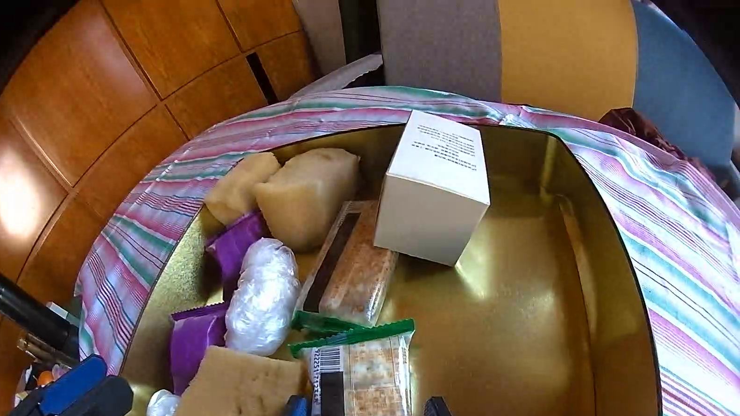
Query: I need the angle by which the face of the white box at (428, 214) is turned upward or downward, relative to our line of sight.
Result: 39° down
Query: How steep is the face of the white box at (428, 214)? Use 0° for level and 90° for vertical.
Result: 87°
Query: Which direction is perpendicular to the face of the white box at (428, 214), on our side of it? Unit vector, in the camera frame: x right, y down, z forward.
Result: x=-0.18, y=0.62, z=-0.76
